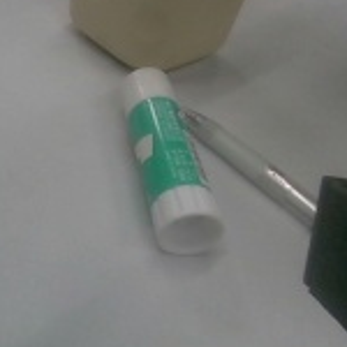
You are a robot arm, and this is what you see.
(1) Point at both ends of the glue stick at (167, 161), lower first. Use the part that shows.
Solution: (194, 254) and (141, 69)
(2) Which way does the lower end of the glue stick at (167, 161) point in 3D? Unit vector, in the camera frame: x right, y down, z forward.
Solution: (0.20, 0.72, -0.66)
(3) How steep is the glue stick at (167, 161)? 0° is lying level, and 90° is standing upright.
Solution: 2 deg
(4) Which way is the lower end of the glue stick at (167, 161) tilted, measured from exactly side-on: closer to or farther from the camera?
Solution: closer
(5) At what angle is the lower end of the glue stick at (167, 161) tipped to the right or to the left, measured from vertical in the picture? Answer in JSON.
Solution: {"direction": "right", "degrees": 16}
